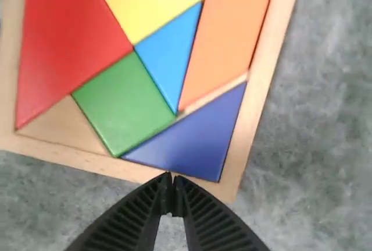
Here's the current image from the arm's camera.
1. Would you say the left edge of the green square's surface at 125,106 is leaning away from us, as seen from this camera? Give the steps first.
Normal (right, down, forward): (-0.11, 0.11, -0.99)
Result: Yes.
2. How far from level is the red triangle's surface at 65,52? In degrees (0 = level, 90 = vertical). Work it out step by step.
Normal (right, down, forward): (-0.06, 0.14, -0.99)
Up: (-0.06, 0.17, -0.98)
Result: 2°.
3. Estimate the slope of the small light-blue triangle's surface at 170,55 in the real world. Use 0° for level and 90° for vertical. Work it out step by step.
Normal (right, down, forward): (-0.12, 0.10, -0.99)
Up: (-0.06, 0.17, -0.98)
Result: 6°.
